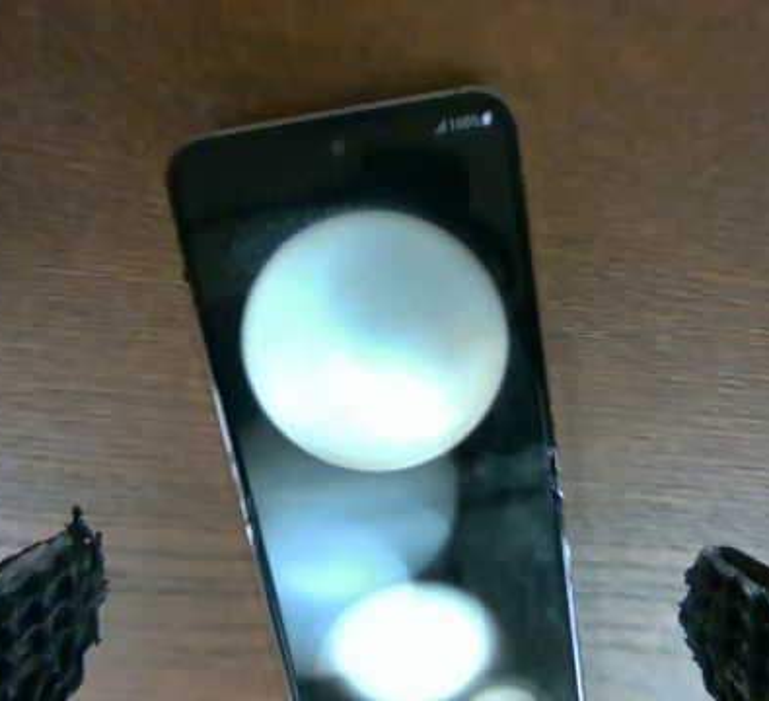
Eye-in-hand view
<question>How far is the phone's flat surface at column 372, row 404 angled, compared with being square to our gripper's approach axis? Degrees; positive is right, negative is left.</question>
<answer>1</answer>
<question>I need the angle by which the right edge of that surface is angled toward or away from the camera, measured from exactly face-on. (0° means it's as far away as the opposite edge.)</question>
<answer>Toward by 3°.</answer>
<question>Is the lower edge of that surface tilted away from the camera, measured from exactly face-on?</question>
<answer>Yes.</answer>
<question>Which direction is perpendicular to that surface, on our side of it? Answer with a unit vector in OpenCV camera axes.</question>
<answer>[-0.03, 0.21, -0.98]</answer>
